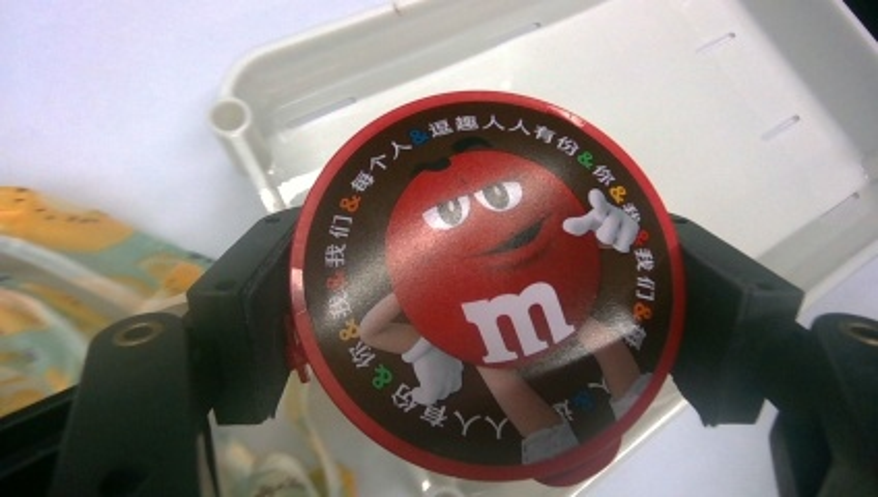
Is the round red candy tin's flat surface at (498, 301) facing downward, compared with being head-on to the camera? No.
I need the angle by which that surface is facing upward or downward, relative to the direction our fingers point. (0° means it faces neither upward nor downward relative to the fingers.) 35 degrees upward.
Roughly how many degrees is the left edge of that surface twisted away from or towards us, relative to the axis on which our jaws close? 3 degrees towards us.
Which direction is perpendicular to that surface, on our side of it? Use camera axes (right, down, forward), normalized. x=0.05, y=-0.29, z=-0.95
